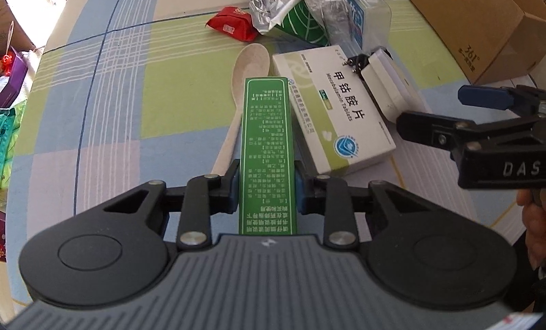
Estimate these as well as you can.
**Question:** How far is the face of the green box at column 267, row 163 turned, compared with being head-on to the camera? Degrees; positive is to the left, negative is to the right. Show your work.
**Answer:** Normal (right, down, forward): (-0.01, -0.37, -0.93)
Result: 2

